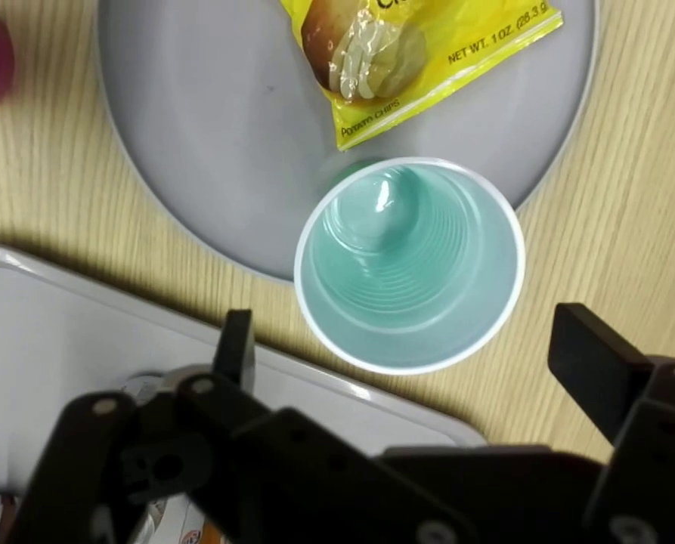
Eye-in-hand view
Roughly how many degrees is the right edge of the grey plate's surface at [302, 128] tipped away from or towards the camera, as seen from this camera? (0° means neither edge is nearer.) 0 degrees
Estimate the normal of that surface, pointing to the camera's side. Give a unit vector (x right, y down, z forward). [0.06, 0.32, -0.94]
